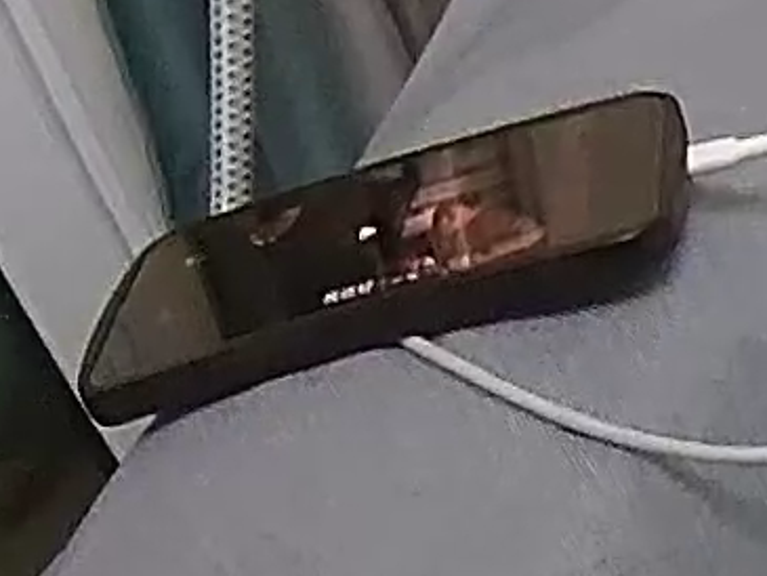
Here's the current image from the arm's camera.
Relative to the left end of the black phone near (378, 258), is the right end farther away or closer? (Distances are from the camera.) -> closer
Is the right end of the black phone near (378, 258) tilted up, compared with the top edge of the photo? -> yes
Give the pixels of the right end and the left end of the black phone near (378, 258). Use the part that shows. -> (695, 175) and (71, 358)
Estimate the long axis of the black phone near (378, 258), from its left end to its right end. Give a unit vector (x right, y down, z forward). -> (0.92, -0.23, -0.32)
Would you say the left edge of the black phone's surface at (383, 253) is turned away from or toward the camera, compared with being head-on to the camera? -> away
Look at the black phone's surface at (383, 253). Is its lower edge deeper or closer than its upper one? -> closer
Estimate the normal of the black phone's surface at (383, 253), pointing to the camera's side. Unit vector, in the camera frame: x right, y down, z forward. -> (-0.37, -0.79, -0.49)
